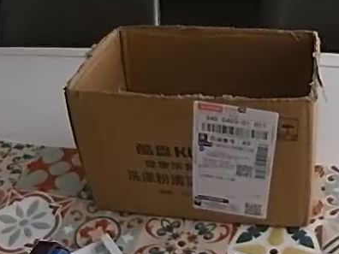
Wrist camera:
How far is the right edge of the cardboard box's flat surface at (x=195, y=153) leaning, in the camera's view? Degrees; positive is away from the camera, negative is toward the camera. -17
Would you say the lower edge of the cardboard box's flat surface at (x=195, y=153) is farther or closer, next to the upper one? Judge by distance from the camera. Farther.
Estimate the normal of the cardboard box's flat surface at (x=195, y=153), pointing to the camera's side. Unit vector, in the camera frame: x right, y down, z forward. (-0.27, 0.57, -0.78)
